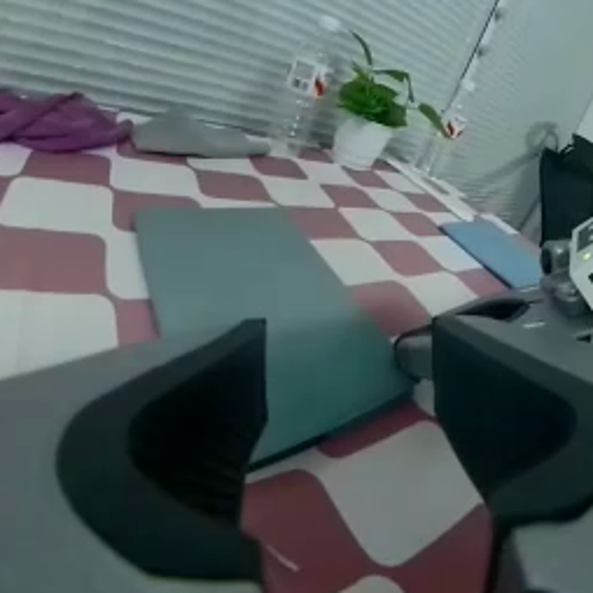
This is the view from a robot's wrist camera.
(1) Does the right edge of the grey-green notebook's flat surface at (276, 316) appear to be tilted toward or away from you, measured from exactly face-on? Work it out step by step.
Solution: Normal (right, down, forward): [0.29, -0.70, -0.65]
Result: Away.
